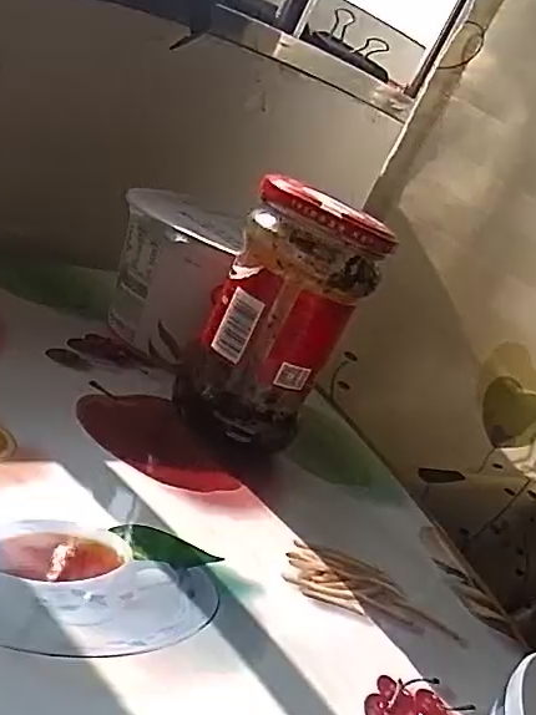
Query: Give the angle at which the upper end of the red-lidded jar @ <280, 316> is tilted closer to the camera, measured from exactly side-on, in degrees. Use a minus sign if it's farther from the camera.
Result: 15
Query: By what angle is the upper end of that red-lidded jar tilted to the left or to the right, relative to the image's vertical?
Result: 27 degrees right.
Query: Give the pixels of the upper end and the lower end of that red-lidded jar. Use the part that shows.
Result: <340, 199> and <219, 436>
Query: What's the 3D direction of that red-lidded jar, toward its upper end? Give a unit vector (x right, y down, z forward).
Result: [0.44, -0.85, -0.31]
